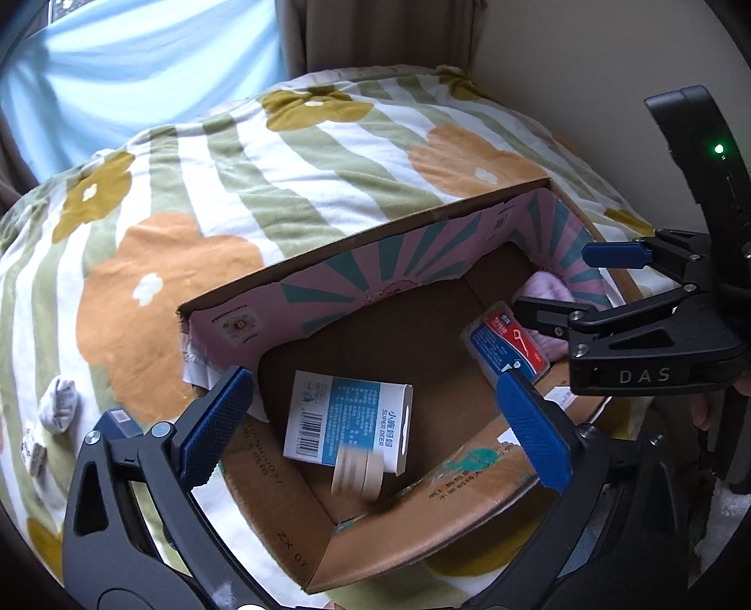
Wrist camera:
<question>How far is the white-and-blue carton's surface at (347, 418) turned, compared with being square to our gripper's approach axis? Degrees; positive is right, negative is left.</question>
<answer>2</answer>
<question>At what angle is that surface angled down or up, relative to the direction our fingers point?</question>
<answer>Up by 41°</answer>
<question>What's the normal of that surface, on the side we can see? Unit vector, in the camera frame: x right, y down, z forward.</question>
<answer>x=0.04, y=-0.38, z=-0.93</answer>
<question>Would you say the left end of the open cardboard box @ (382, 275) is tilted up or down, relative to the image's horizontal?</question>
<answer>Down</answer>
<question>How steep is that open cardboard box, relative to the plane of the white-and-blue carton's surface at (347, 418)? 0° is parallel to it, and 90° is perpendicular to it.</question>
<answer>4°</answer>
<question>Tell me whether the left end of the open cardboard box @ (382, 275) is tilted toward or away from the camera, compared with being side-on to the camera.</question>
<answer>Toward the camera</answer>
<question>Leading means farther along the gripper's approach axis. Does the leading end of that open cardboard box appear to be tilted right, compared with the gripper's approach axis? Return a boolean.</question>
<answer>True</answer>
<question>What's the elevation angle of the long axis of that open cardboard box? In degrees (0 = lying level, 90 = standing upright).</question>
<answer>1°</answer>
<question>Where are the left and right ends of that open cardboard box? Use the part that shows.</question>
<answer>(176, 350) and (589, 204)</answer>
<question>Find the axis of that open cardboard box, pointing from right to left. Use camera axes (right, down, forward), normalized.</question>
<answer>x=-0.90, y=0.35, z=-0.26</answer>
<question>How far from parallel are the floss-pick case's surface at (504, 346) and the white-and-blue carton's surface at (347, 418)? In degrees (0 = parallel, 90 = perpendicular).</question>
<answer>3°</answer>
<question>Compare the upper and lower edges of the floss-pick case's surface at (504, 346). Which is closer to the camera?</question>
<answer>The lower edge</answer>
